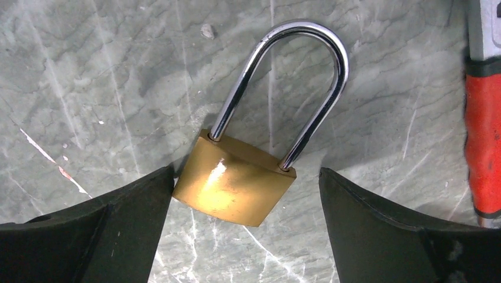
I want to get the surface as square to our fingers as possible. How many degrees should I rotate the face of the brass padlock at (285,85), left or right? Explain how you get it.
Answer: Normal (right, down, forward): (-0.01, 0.54, -0.84)
Fingers: (0.02, -0.77, 0.64)
Result: Turn it 1° left.
